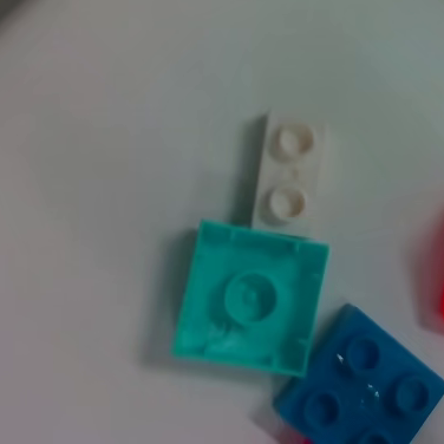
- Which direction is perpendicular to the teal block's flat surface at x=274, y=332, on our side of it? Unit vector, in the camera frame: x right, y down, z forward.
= x=-0.01, y=-0.05, z=-1.00
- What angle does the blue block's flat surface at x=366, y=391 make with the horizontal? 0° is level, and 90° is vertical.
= 2°
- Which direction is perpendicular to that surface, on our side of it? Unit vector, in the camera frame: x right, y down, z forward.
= x=0.01, y=-0.05, z=-1.00
